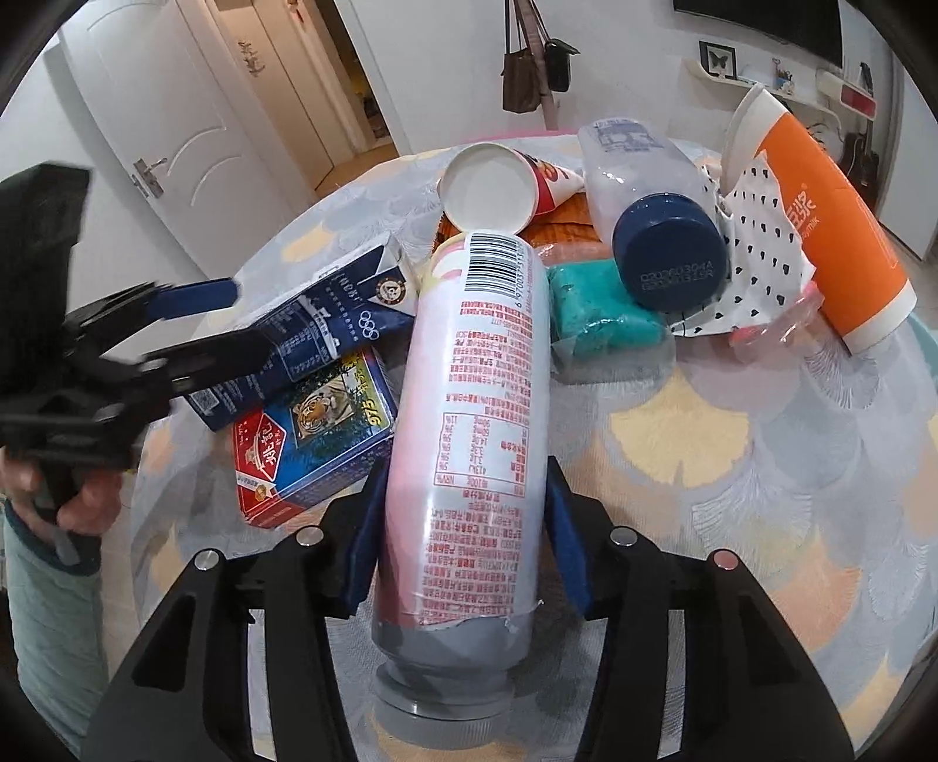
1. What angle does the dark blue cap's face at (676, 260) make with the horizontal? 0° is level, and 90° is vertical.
79°
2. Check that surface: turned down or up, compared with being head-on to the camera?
down
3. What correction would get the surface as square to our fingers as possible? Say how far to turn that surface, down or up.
turn it up by 33°
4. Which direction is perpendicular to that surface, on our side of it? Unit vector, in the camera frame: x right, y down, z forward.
(-0.17, 0.74, -0.66)
